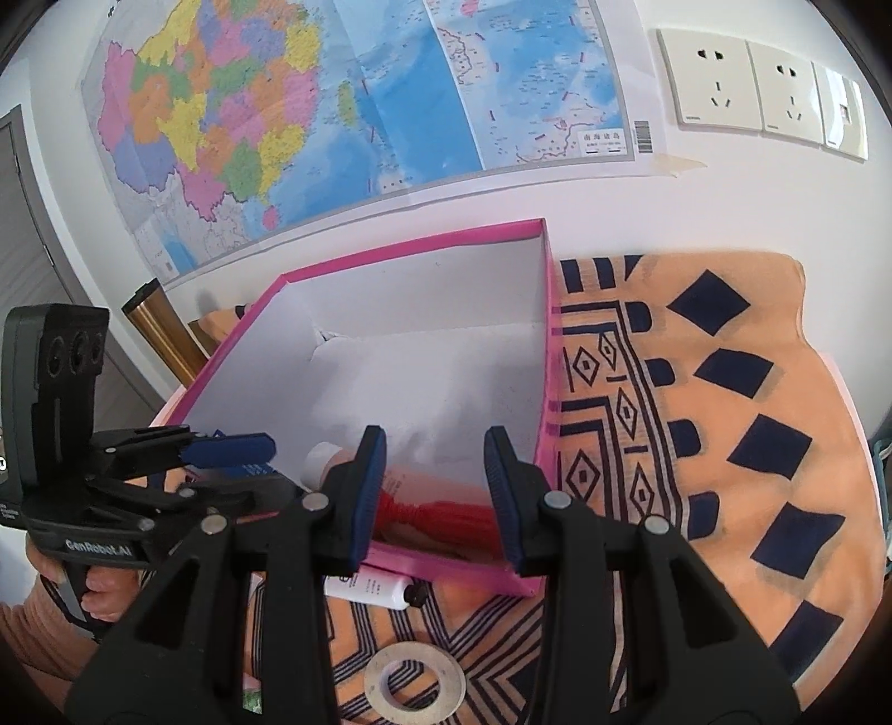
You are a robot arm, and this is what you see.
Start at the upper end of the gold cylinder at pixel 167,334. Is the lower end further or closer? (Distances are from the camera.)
further

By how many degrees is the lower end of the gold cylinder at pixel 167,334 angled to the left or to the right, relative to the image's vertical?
to the right by 33 degrees

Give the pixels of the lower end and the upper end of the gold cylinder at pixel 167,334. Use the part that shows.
197,377 and 139,288

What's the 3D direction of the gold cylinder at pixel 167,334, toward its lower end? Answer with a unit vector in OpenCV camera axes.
(0.20, 0.73, 0.65)

